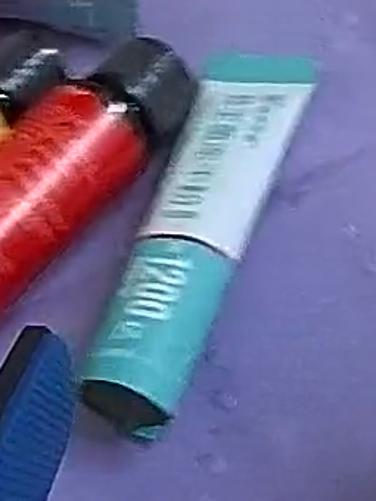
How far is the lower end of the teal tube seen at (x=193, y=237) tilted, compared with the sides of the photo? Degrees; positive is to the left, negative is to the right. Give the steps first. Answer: Ends: lower (x=115, y=428); upper (x=273, y=46)
Result: 22
